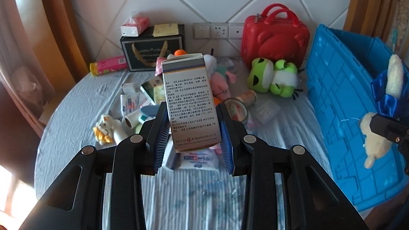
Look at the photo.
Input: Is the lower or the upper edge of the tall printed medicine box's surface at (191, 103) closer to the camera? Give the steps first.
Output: Normal (right, down, forward): (0.12, -0.12, -0.99)
Result: Lower.
